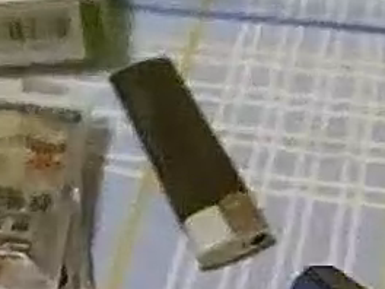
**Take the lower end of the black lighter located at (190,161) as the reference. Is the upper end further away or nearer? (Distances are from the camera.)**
further away

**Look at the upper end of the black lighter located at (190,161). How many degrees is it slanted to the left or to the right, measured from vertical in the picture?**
29 degrees to the left

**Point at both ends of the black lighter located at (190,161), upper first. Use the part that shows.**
(134,59) and (245,262)

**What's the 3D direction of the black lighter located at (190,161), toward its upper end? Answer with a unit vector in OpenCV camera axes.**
(-0.37, -0.66, 0.65)

